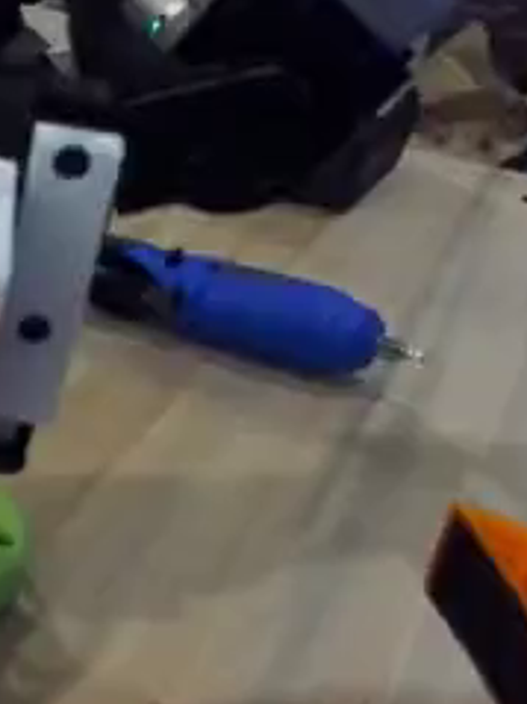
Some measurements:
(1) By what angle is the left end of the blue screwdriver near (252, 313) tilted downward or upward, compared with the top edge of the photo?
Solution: 16° upward
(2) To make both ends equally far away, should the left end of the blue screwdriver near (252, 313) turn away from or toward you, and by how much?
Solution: turn it 12° toward me
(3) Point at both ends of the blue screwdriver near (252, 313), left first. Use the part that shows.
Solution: (97, 269) and (418, 360)
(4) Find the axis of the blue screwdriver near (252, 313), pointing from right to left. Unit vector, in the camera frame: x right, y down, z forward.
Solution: [-0.94, -0.30, 0.18]
